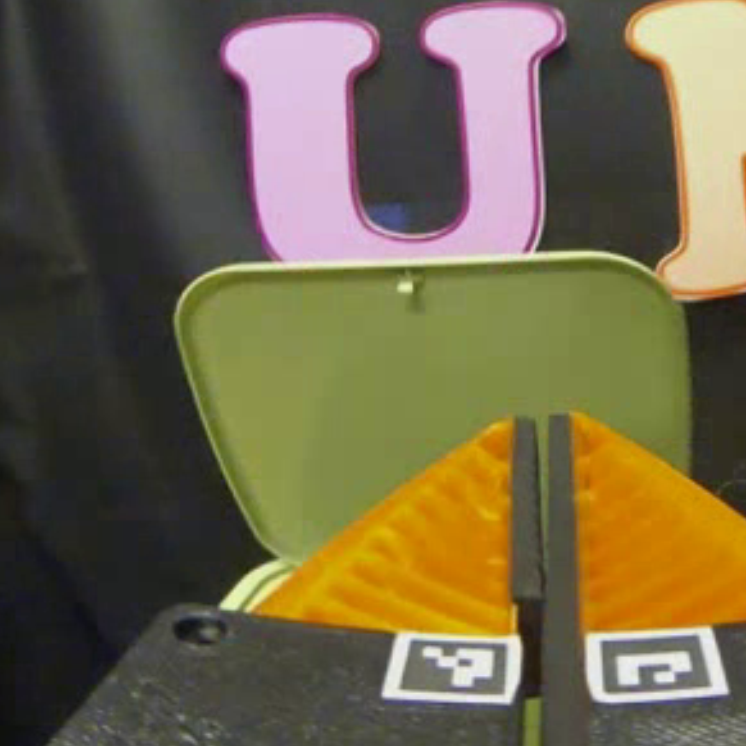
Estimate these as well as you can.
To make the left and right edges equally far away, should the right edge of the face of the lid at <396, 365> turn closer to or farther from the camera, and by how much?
turn it 9 deg farther from the camera
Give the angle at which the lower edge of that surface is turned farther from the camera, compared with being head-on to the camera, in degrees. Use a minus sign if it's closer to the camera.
28
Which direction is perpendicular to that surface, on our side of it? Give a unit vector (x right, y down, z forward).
[-0.17, 0.47, -0.86]
